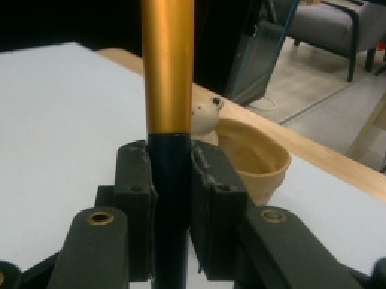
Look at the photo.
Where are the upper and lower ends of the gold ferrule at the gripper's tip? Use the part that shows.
column 168, row 0 and column 168, row 133
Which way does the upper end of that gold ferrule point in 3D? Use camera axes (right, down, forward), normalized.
x=0.01, y=-0.98, z=-0.21
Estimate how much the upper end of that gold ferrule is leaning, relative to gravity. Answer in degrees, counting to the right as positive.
-12
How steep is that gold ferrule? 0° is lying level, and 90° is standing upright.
67 deg
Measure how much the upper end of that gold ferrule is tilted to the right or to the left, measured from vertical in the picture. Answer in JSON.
{"direction": "none", "degrees": 0}
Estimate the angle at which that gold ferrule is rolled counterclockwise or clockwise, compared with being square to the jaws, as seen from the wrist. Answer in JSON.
{"direction": "CCW", "degrees": 2}
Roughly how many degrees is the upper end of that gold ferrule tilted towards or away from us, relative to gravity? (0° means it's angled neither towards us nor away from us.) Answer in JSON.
{"direction": "away", "degrees": 21}
